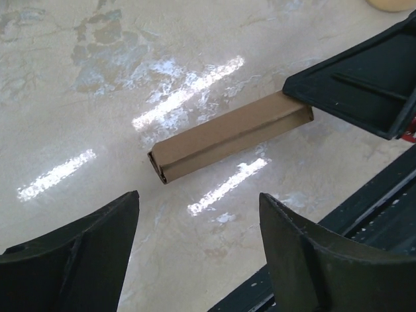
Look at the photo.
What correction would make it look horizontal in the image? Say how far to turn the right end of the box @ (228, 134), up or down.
Turn it 24° down
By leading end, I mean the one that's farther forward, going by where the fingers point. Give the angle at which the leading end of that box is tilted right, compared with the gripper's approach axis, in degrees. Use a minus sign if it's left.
64
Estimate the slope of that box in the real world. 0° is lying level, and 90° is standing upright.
1°
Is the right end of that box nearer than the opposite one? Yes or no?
No
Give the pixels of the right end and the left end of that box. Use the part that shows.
(307, 99) and (154, 168)
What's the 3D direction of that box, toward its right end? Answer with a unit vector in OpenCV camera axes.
x=0.89, y=-0.41, z=0.18
